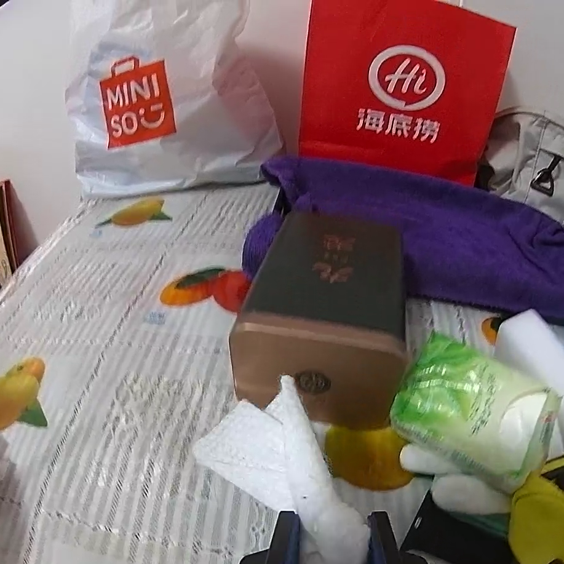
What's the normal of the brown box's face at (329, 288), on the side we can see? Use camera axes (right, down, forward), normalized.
[0.01, -0.80, -0.60]
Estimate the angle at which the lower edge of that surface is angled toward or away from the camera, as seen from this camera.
toward the camera by 53 degrees
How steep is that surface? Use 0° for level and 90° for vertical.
1 degree
